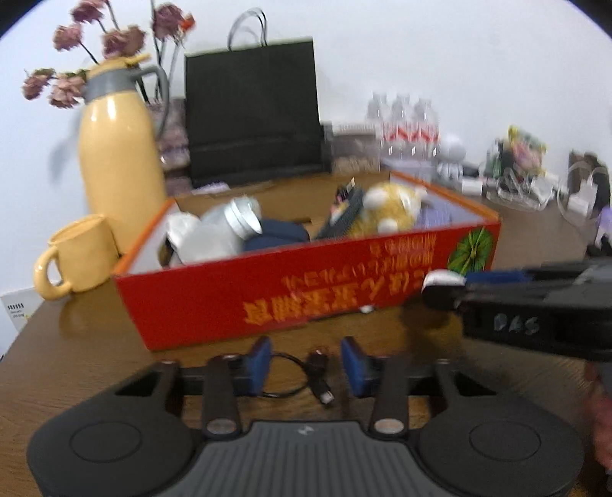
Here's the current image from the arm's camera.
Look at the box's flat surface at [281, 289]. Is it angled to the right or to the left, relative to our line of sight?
right
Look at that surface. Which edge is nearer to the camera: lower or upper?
upper
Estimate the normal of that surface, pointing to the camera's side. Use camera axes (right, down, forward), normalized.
[0.23, 0.44, -0.87]
